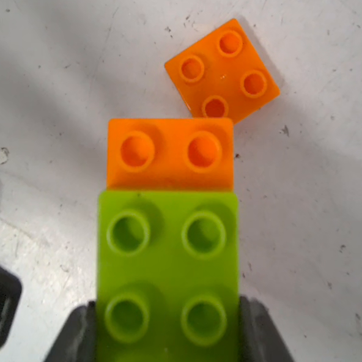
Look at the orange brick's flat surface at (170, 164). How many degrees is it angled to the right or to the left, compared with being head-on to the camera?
2° left.
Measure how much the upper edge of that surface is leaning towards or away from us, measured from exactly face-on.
6° towards.
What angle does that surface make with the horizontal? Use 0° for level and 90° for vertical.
2°.
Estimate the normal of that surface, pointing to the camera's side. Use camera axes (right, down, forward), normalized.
(-0.01, 0.14, -0.99)
